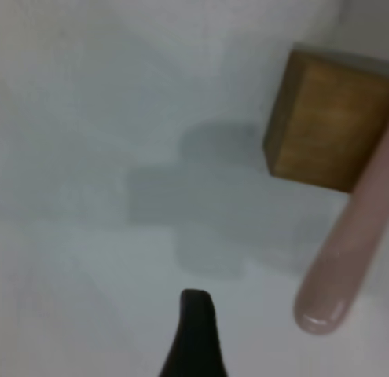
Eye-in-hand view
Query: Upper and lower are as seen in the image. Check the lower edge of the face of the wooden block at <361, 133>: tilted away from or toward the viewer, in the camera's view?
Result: away
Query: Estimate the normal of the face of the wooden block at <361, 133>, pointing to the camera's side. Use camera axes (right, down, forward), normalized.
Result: x=-0.16, y=0.32, z=-0.93
